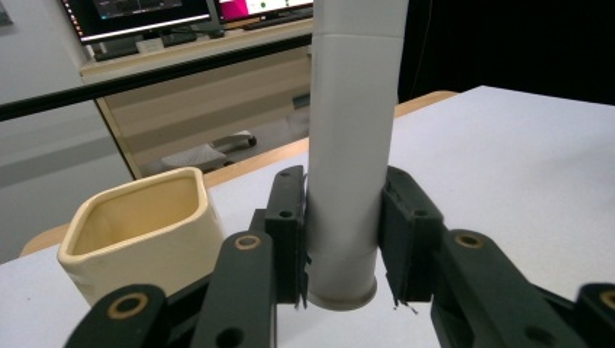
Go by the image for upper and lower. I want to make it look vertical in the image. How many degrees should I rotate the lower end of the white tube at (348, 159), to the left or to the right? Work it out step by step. Ends: lower (337, 309); upper (358, 0)
Result: turn it 4 degrees to the right
